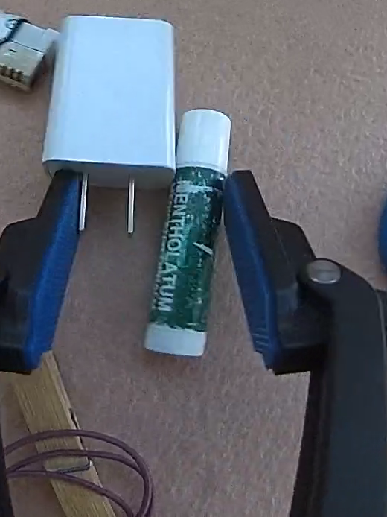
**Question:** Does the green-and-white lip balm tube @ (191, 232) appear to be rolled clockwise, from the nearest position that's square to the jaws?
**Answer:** Yes.

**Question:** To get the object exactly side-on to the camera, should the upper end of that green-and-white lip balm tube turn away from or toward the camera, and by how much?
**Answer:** Turn it toward the camera by 7 deg.

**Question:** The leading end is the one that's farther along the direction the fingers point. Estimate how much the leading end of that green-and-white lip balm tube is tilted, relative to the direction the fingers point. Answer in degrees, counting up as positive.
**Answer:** 49

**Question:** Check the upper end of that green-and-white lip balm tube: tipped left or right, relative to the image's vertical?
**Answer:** Right.

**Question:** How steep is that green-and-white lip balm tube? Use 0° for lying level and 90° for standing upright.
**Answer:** 4 deg.

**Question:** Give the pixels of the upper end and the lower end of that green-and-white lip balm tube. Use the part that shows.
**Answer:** (208, 109) and (171, 354)

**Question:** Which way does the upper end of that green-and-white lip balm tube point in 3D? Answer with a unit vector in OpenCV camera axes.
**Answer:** (0.14, -0.99, 0.05)

